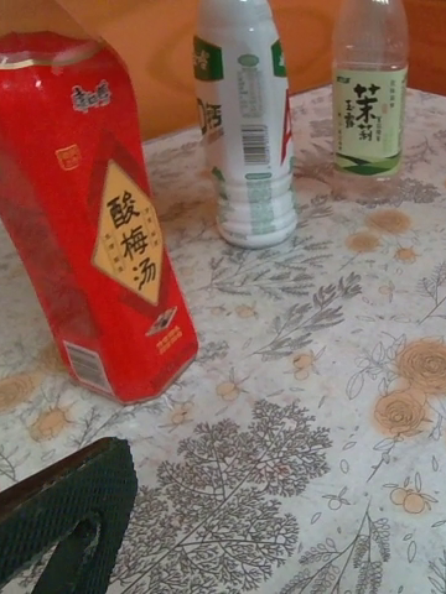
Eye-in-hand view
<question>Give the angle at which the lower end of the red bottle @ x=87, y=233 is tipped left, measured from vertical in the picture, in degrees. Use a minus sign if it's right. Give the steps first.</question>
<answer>Ends: lower x=150, y=397; upper x=12, y=33
Result: -21</answer>
